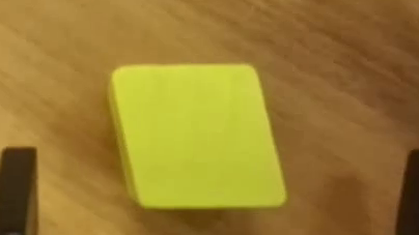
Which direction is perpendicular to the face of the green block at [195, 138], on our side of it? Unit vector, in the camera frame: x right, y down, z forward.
[0.14, -0.05, -0.99]
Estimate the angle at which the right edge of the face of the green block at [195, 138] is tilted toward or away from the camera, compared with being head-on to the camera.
away from the camera by 7°
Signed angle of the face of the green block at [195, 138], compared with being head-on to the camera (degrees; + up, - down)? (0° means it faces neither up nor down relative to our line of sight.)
2
